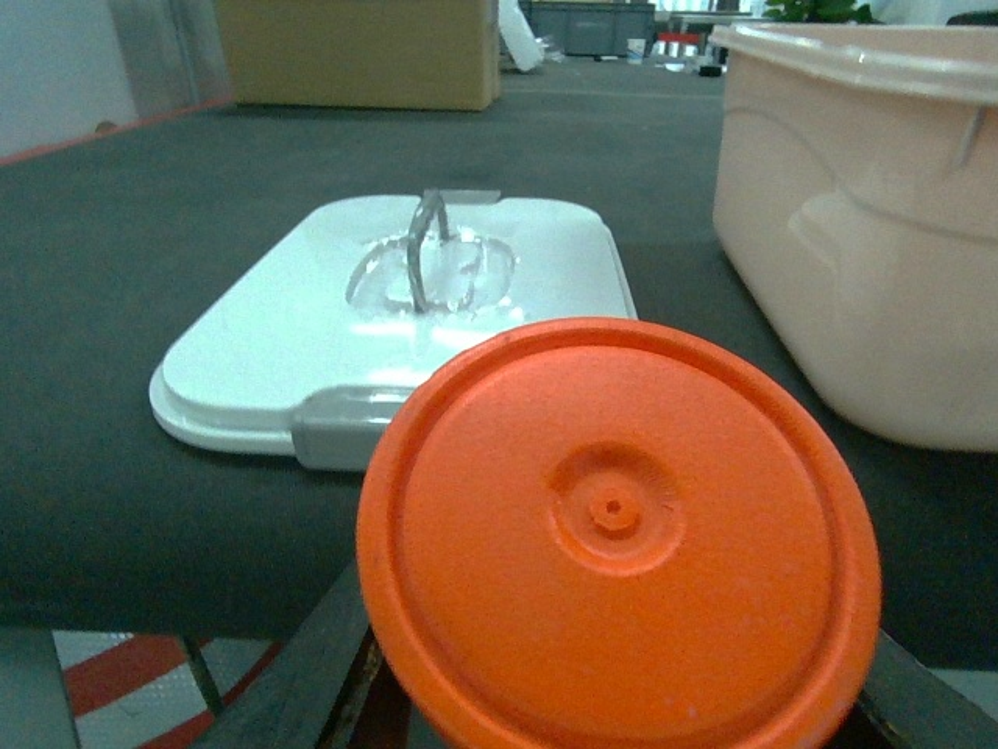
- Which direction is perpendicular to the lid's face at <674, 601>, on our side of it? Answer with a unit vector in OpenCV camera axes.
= x=-0.03, y=-0.28, z=-0.96
